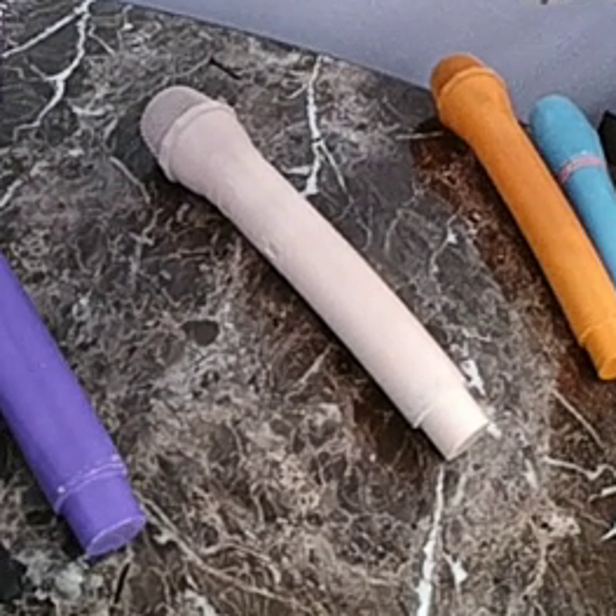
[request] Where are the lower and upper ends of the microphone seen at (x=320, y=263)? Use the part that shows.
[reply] (x=470, y=444) and (x=156, y=96)
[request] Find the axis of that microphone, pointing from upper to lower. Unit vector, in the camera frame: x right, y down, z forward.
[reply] (0.62, 0.70, -0.35)
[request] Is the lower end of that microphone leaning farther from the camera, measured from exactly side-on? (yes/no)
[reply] no
